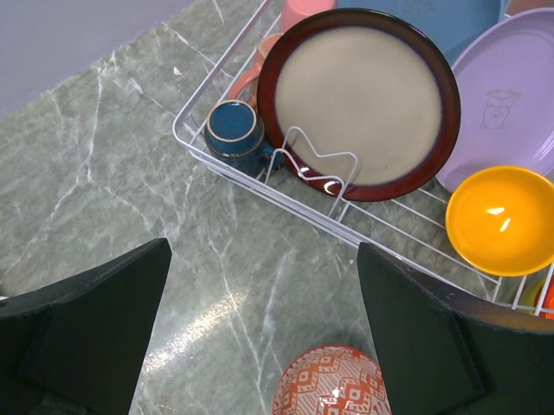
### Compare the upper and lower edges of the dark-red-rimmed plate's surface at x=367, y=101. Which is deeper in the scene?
the lower edge

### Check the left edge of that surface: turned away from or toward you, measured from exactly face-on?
away from me

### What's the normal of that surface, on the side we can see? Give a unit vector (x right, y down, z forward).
x=-0.41, y=0.57, z=-0.71

